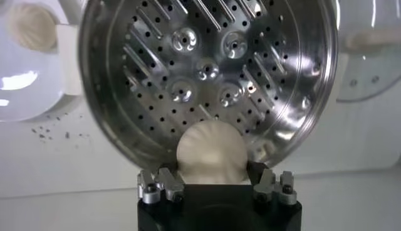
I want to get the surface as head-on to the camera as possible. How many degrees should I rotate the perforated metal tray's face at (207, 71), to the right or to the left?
turn it 5 deg left
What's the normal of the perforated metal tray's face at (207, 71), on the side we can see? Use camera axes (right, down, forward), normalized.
x=0.05, y=0.32, z=-0.95
